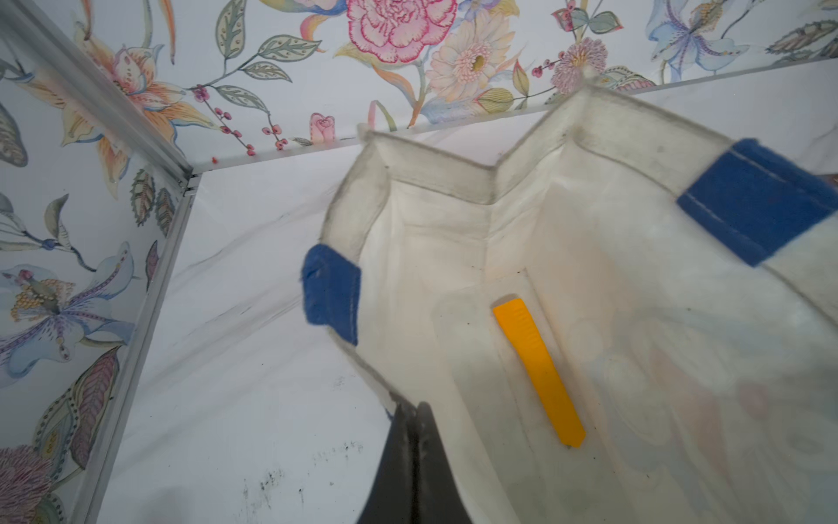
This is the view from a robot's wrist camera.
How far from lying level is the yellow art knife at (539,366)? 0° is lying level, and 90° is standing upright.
1 degree
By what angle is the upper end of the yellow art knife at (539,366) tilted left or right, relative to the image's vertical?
left by 26 degrees
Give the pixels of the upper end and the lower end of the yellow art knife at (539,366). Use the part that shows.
(507,301) and (579,447)
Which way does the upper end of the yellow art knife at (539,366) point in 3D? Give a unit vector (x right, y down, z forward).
[-0.31, -0.82, 0.48]
